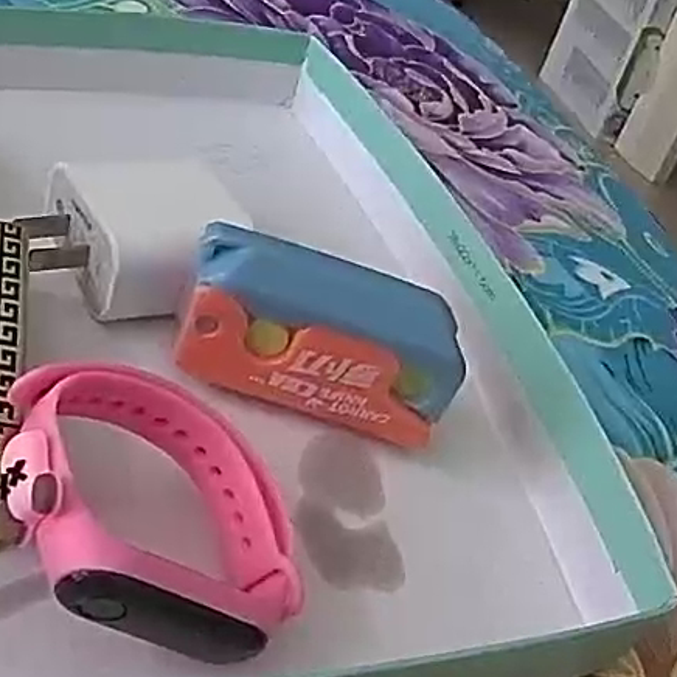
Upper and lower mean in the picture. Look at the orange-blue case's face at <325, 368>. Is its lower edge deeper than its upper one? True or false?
True.

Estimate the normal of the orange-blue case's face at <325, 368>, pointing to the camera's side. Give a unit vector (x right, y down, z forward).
(0.08, 0.61, -0.79)

